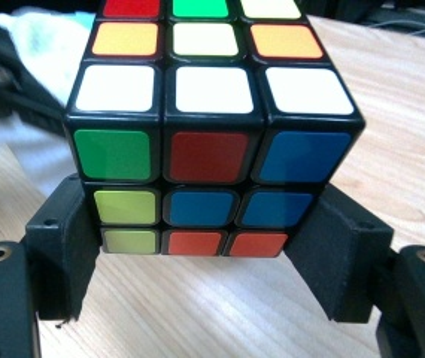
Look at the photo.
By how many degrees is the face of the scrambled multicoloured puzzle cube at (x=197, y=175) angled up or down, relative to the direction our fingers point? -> 33 degrees down
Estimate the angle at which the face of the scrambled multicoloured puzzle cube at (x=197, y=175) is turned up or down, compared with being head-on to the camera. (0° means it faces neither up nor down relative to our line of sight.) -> 50 degrees down
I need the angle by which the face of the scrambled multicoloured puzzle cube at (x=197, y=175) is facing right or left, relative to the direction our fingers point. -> 0 degrees
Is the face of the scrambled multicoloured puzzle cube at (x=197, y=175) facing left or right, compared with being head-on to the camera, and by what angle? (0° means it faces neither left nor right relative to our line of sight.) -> 6 degrees right
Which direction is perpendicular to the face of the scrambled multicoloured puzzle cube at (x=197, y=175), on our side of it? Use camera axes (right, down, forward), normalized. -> [0.10, 0.77, -0.63]
